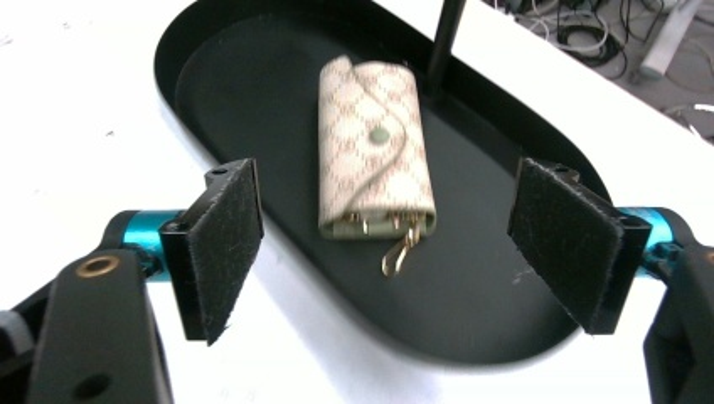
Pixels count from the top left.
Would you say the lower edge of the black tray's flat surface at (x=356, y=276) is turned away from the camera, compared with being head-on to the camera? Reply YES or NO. NO
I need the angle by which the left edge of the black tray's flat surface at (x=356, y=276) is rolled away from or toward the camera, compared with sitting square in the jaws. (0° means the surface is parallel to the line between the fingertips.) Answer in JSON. {"direction": "toward", "degrees": 1}
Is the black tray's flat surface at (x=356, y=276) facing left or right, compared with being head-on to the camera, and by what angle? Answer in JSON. {"direction": "right", "degrees": 1}
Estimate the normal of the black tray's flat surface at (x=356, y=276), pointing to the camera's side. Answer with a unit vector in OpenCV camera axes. (0.03, -0.46, -0.89)
